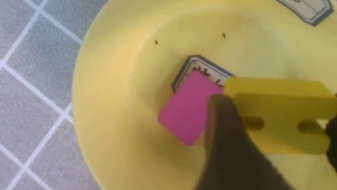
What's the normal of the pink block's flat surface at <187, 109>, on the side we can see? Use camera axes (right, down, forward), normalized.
x=-0.09, y=0.10, z=-0.99
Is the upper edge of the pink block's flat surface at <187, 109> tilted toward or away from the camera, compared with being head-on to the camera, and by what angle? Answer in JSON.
{"direction": "toward", "degrees": 8}
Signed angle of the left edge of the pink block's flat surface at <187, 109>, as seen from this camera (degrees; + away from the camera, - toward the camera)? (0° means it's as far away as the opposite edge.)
2
